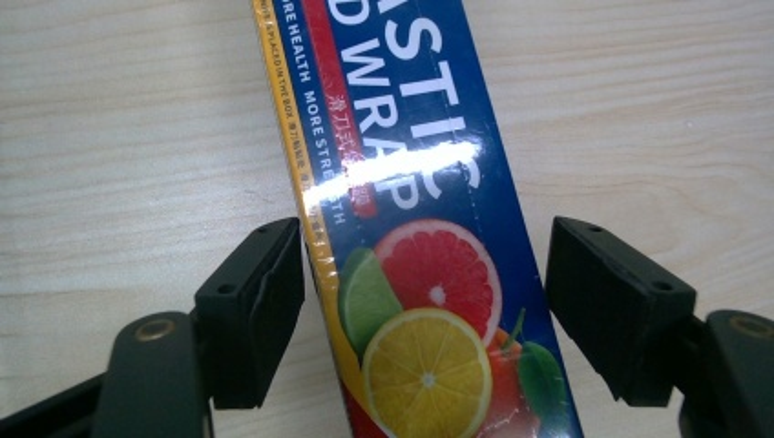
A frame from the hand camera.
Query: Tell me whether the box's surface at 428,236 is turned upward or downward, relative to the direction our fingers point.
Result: Up.
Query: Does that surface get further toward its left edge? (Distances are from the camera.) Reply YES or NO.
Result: NO
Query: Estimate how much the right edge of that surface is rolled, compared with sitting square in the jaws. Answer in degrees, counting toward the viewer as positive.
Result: -8
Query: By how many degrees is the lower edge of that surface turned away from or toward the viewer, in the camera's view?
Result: Toward by 4°.
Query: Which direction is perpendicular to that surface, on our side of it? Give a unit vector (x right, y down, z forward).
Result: x=0.15, y=-0.10, z=-0.98
